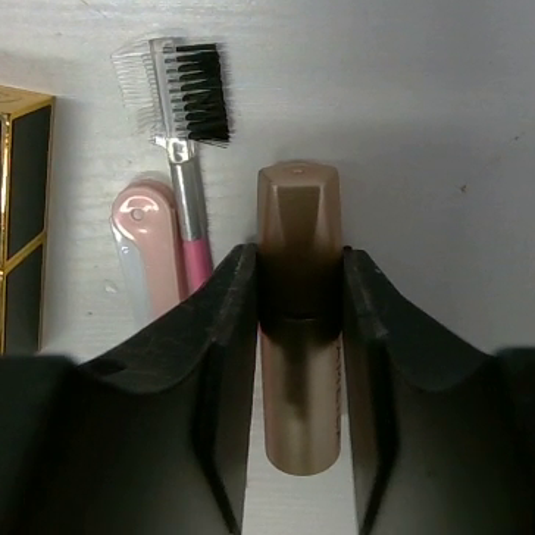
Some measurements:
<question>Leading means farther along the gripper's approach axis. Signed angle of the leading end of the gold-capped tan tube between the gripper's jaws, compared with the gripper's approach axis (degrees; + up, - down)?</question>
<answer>55</answer>
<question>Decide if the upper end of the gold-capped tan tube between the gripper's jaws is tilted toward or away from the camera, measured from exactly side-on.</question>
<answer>toward</answer>
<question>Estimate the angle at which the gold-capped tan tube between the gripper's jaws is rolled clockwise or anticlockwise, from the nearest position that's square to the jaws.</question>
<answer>anticlockwise by 1 degree</answer>
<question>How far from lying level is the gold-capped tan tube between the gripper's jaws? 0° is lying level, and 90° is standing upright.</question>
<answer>3 degrees</answer>
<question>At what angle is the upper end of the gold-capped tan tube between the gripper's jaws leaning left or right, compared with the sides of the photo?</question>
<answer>left by 1 degree</answer>
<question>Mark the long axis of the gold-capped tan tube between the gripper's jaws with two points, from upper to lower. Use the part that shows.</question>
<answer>(295, 162) and (302, 475)</answer>
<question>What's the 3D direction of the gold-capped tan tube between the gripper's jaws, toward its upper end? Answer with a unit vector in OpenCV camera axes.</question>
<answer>(-0.04, -0.92, -0.38)</answer>
